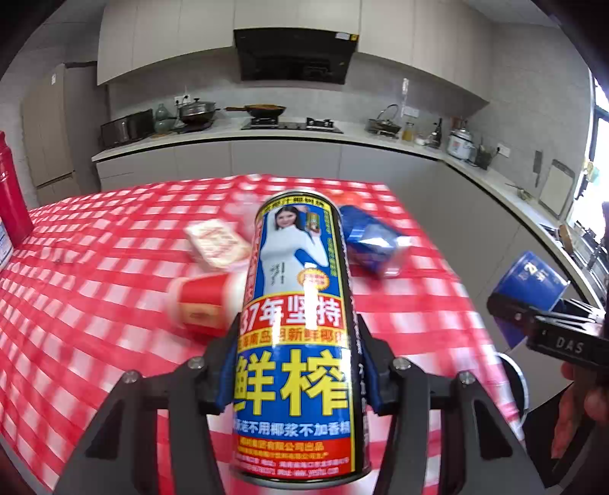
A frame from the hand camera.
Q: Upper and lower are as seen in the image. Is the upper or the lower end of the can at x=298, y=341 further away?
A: the upper end
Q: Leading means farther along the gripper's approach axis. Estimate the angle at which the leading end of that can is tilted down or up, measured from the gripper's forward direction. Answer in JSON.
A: {"direction": "up", "degrees": 39}
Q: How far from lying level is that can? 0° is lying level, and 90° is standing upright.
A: 13°
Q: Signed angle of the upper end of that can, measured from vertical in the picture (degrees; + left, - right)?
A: 1
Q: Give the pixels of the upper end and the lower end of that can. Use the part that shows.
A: x=295, y=190 and x=301, y=489
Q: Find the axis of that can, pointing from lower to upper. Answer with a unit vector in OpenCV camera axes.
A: x=-0.04, y=-0.78, z=0.62
